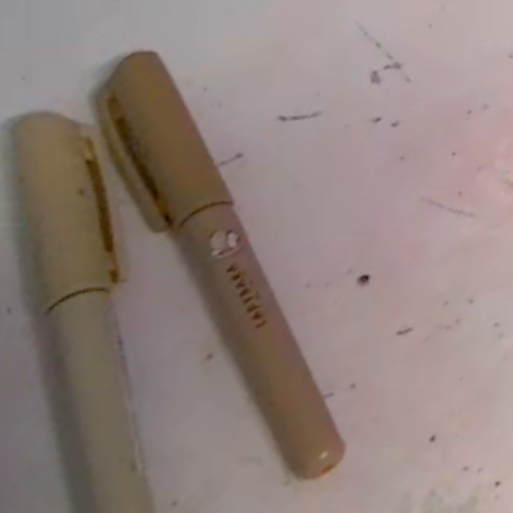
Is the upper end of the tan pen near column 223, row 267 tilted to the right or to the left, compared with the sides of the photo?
Left.

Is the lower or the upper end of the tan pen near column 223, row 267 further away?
Upper.

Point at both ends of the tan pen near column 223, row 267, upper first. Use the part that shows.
column 116, row 59 and column 328, row 471

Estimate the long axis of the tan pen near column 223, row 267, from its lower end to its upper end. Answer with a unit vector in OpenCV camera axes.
(-0.41, -0.77, 0.48)

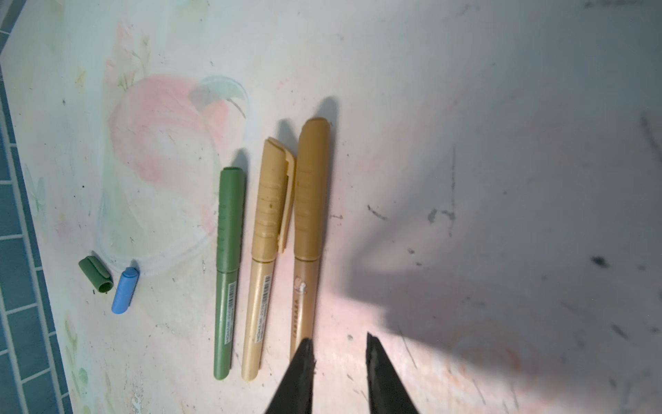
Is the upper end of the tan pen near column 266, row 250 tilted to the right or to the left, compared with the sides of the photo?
Right.

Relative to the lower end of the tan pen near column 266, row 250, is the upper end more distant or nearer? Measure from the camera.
Nearer.

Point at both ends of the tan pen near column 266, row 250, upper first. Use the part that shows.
column 283, row 140 and column 247, row 380

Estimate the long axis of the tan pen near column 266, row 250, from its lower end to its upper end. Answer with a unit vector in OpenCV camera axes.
(0.22, -0.94, -0.24)

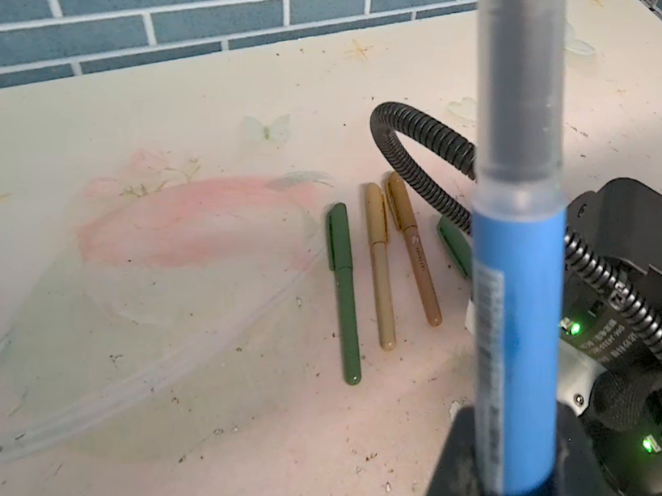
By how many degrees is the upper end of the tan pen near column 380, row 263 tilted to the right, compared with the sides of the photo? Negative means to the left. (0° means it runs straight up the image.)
-5

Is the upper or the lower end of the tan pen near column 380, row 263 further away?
Upper.

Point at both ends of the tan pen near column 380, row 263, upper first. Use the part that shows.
column 372, row 182 and column 388, row 350

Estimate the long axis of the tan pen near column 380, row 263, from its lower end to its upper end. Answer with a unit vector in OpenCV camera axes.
(-0.07, -0.86, 0.50)

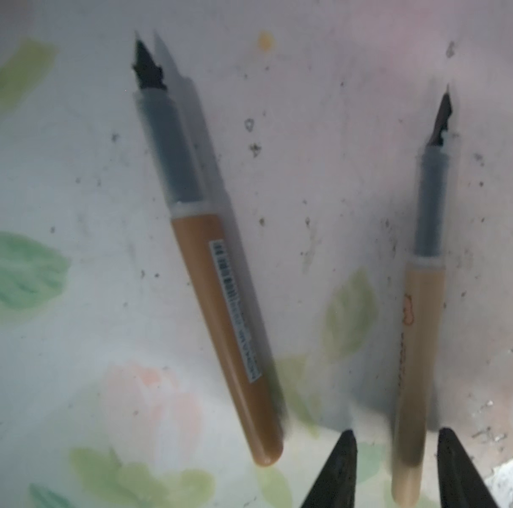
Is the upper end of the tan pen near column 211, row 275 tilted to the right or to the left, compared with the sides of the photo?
Left.

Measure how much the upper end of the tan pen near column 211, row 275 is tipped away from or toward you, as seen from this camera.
Toward by 3 degrees.

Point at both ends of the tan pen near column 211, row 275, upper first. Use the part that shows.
column 134, row 40 and column 271, row 464

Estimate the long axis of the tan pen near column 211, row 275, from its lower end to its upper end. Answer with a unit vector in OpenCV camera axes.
(-0.26, -0.97, -0.01)

